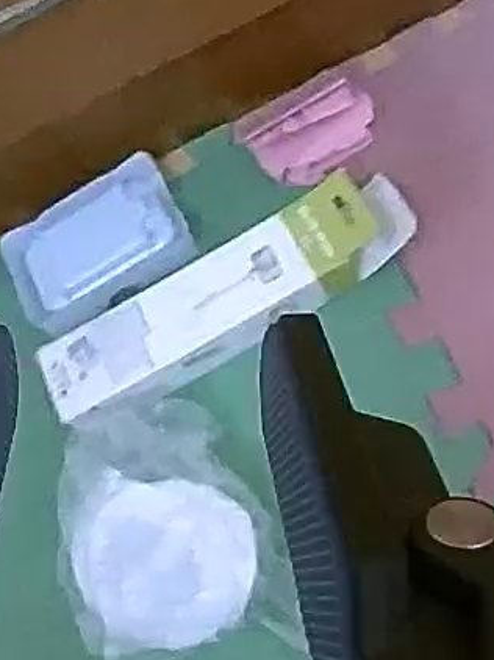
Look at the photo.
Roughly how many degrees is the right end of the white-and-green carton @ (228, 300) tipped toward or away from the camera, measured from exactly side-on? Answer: Toward by 6°
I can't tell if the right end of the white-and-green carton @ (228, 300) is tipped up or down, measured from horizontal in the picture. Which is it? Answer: Up
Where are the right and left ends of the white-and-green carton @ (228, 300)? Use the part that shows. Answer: (404, 196) and (48, 398)
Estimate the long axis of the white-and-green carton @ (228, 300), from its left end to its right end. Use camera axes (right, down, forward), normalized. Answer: x=0.87, y=-0.49, z=-0.10
